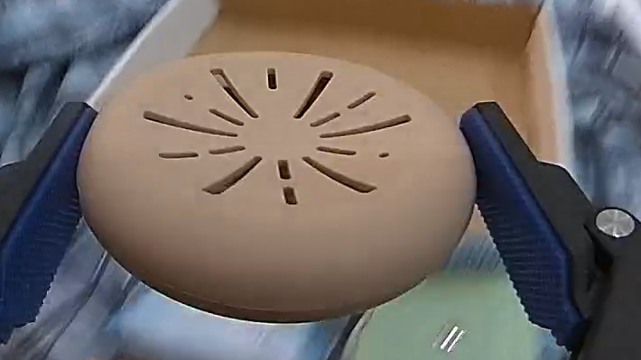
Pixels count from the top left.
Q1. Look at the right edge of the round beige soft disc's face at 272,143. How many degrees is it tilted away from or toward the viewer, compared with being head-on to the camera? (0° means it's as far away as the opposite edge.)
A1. 3 degrees away

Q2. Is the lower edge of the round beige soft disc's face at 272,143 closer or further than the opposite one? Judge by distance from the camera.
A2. Closer

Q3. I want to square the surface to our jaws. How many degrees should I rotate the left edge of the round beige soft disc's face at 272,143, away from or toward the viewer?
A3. Turn it 2 degrees away from the viewer

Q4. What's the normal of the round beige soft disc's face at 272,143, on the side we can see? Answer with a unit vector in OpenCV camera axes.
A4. (0.08, -0.72, -0.69)

